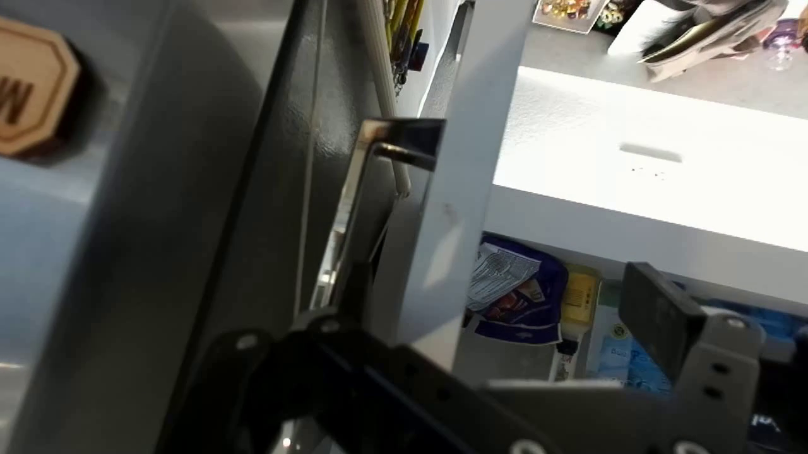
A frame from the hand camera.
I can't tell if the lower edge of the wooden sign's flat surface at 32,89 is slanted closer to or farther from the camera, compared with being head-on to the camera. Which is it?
Closer.
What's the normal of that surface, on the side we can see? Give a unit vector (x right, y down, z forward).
[0.05, -0.16, -0.99]
